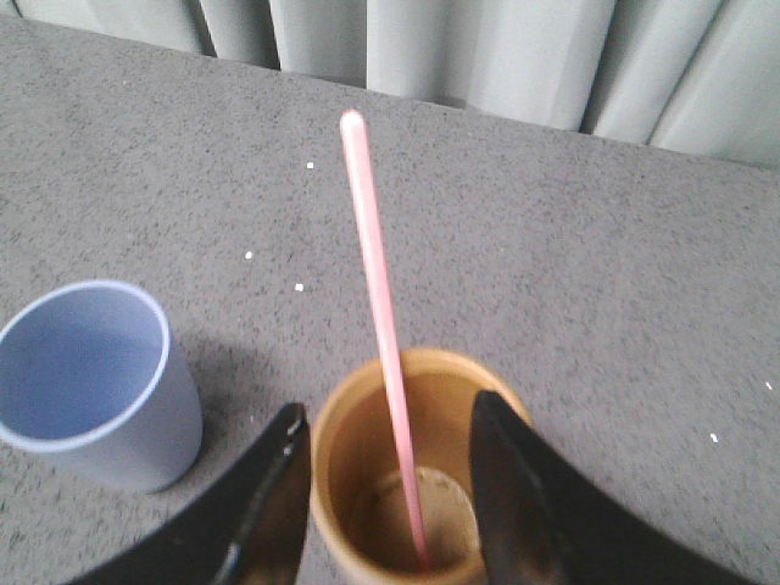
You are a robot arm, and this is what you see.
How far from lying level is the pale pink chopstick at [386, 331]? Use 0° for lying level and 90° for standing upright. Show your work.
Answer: Ends: upper [350, 109]; lower [424, 570]
Axis, lower to upper (right, down, forward): (-0.14, -0.90, -0.41)
Up: (0.00, -0.56, -0.83)
Result: 57 degrees.
